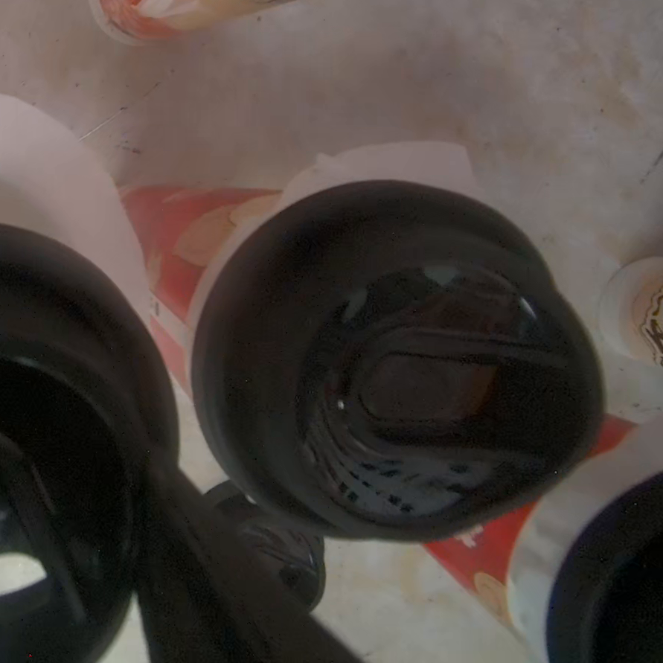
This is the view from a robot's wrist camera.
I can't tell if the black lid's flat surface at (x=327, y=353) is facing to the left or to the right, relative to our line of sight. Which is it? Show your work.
Normal (right, down, forward): [0.56, 0.31, -0.77]
Result: Right
